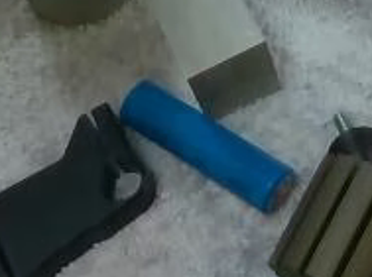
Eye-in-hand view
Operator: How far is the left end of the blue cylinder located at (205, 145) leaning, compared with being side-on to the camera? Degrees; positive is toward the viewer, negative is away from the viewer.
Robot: -23
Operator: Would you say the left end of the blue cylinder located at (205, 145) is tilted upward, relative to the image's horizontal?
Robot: Yes
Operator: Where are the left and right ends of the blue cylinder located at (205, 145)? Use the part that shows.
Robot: (127, 95) and (285, 196)
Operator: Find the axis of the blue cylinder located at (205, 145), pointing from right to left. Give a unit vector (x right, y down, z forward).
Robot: (-0.77, -0.49, 0.40)
